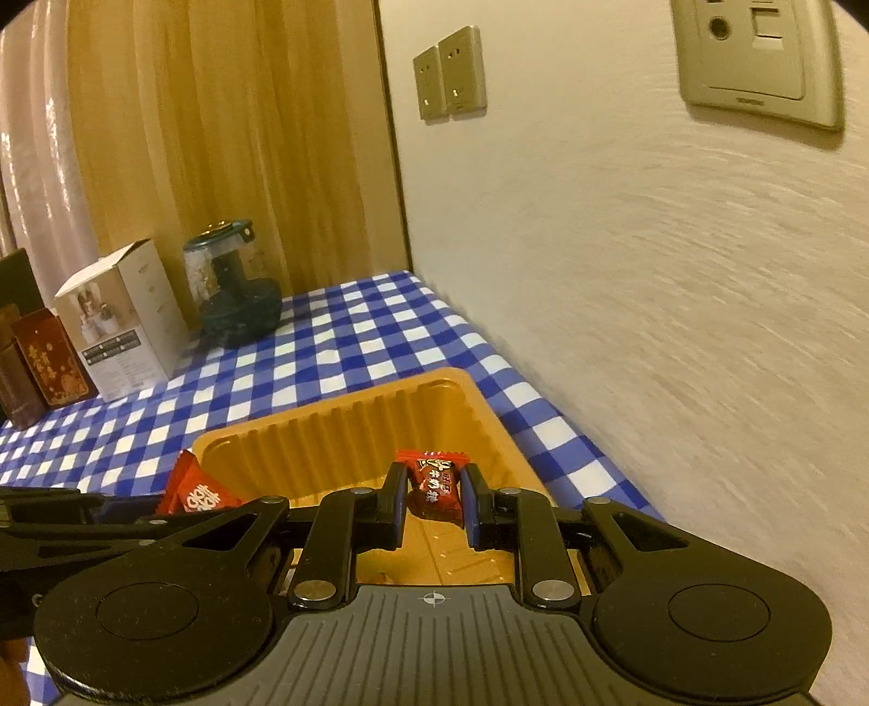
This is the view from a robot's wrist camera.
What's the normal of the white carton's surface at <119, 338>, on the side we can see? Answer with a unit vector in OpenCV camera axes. x=0.26, y=0.48, z=-0.84
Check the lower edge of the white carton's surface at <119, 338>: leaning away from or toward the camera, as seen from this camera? Away.
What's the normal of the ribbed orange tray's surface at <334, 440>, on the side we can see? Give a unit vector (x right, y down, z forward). x=0.24, y=0.22, z=-0.94
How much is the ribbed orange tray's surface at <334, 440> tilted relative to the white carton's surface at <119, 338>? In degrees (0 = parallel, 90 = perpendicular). 16°.
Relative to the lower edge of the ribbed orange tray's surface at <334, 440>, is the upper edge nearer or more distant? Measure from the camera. Nearer.
